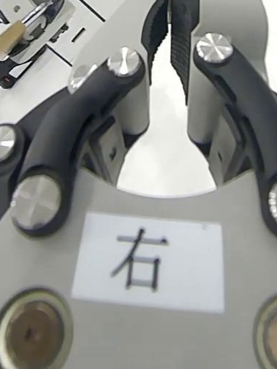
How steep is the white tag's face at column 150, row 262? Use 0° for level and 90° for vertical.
48°.
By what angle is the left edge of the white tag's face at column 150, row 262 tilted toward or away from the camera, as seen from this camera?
Toward by 2°.
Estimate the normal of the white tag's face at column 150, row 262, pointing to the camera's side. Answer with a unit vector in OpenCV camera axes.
x=0.00, y=-0.28, z=-0.96
